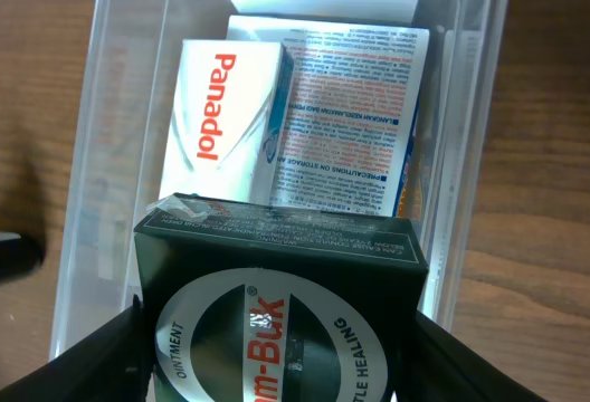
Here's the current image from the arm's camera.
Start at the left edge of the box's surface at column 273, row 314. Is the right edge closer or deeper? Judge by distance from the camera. Closer.
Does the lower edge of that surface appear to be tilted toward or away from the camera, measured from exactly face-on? Away from the camera.
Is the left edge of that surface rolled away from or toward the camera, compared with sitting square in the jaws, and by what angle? 9° away from the camera.
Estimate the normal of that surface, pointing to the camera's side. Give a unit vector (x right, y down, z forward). x=-0.11, y=0.29, z=-0.95
